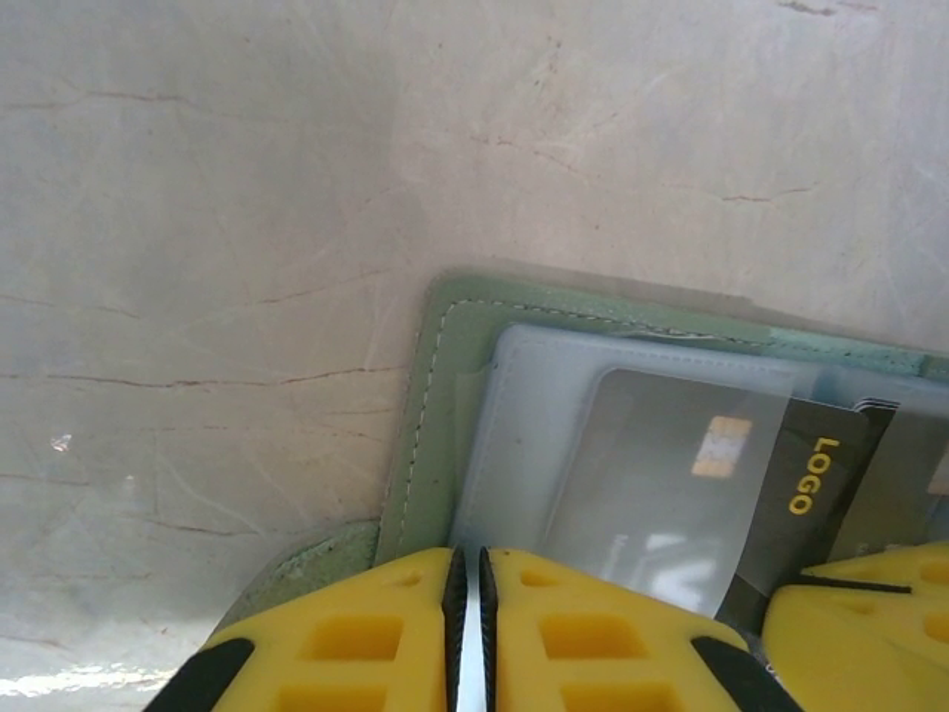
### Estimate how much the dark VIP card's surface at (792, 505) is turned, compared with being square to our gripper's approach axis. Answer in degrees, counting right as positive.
13

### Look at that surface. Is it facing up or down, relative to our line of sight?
down

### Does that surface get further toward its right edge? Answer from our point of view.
yes

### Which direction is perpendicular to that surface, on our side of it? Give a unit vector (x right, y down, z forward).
[0.24, 0.30, -0.92]

